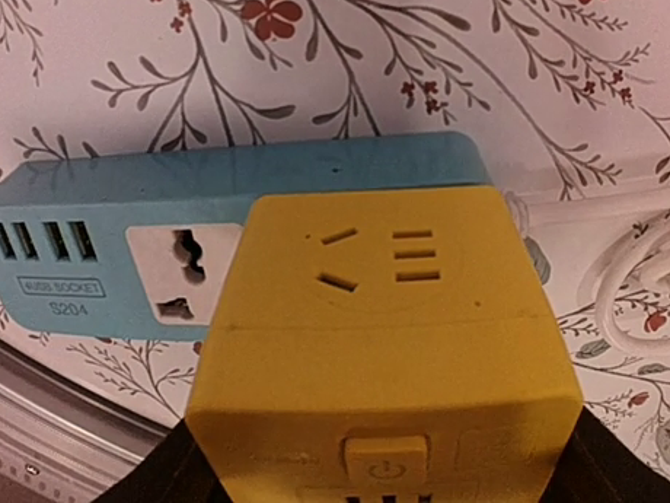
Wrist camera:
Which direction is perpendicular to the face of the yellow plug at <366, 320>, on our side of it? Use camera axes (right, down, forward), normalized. x=-0.09, y=-0.77, z=-0.63
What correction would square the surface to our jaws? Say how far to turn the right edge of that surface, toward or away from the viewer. Turn it 1 degree away from the viewer.
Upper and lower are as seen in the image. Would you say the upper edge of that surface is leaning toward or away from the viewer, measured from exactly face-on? Away from the viewer.
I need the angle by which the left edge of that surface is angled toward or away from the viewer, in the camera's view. 5 degrees away from the viewer.
